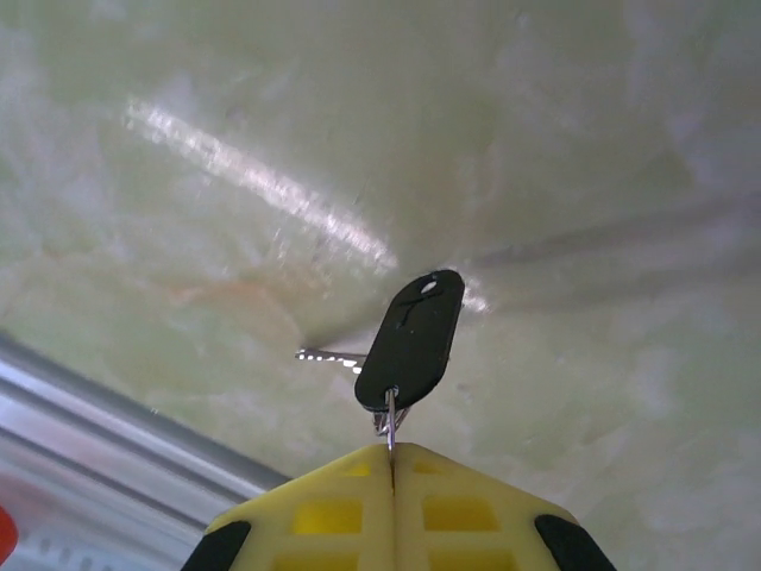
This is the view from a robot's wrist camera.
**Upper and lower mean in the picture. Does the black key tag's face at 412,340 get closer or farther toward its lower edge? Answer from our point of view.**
closer

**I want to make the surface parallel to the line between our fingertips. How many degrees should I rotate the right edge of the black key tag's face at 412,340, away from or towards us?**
turn it 23 degrees away from us

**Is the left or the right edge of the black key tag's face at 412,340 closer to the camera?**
the right edge

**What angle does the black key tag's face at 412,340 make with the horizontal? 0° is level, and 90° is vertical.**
85 degrees

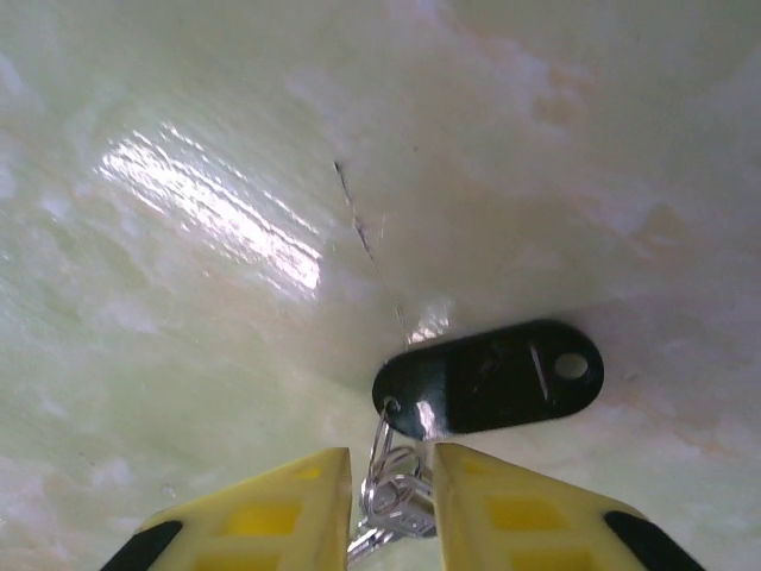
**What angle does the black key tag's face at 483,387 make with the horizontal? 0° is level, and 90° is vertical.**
6 degrees

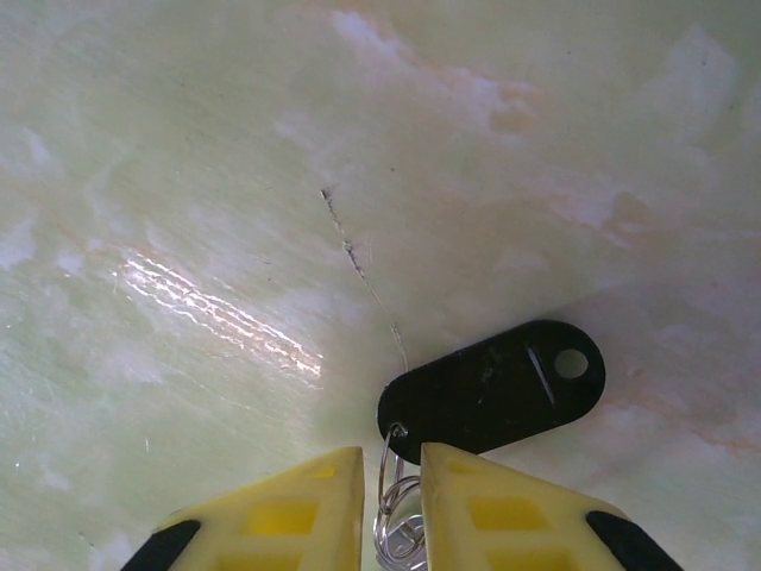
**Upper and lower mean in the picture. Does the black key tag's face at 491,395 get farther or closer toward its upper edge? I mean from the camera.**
closer

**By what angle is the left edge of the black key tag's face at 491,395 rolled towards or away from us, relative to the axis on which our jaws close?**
10 degrees away from us

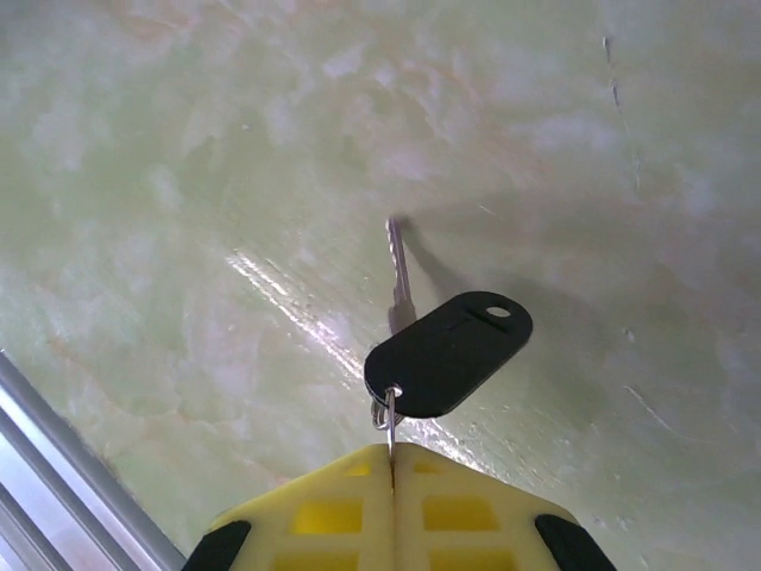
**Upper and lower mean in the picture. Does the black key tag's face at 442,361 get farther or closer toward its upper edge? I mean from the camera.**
farther

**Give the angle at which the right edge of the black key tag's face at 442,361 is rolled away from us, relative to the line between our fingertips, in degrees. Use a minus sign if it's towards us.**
8

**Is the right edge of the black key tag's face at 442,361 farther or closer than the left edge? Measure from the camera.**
farther

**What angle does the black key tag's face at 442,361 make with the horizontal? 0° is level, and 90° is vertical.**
59 degrees

